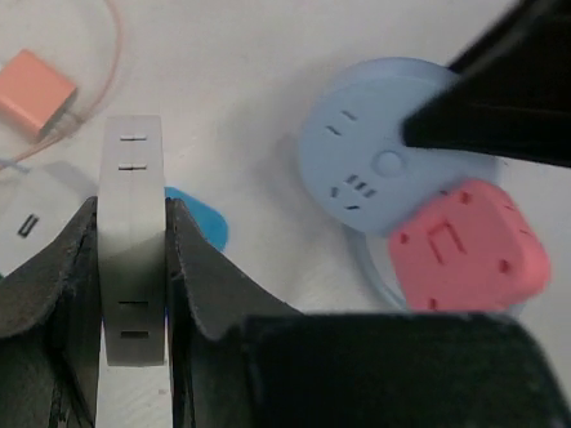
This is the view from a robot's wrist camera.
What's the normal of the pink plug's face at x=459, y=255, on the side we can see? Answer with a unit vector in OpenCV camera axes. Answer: [-0.77, -0.17, -0.61]
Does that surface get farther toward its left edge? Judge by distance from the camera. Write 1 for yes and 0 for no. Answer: 1
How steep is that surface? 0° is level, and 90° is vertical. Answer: 76°.
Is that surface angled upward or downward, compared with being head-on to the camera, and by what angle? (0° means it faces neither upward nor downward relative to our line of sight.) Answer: Up by 8°.
